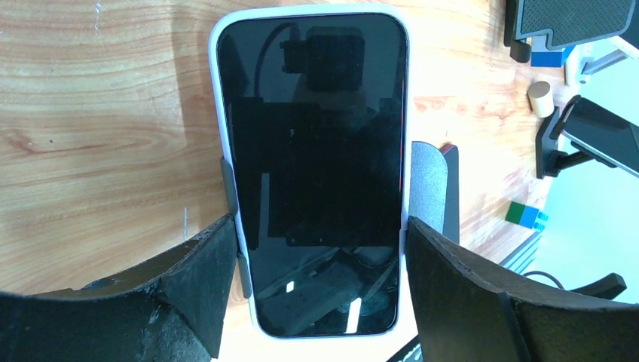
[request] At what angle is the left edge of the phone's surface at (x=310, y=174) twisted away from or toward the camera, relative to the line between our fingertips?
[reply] Toward by 1°.
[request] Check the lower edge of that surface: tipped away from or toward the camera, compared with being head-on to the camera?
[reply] Away.
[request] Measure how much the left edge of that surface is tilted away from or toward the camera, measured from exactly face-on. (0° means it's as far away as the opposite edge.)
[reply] Away by 2°.
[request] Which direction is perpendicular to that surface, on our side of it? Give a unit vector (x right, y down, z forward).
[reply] x=0.00, y=0.30, z=-0.95
